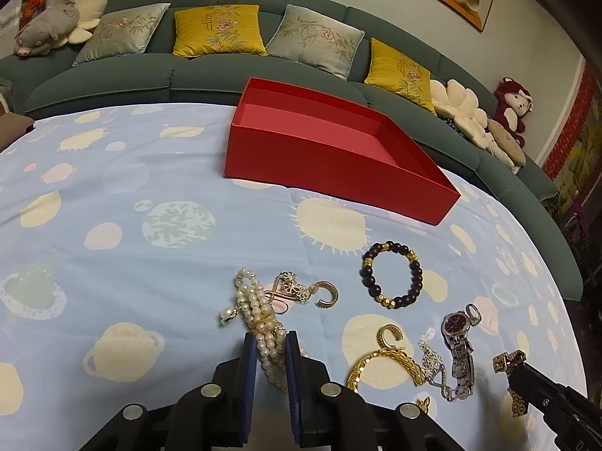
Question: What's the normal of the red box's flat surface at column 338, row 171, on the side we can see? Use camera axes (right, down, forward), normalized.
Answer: (0.08, 0.68, -0.72)

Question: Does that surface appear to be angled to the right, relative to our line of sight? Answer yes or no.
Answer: Yes.

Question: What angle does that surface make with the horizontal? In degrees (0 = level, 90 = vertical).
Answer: 90 deg.

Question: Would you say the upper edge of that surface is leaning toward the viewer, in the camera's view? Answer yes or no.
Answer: Yes.

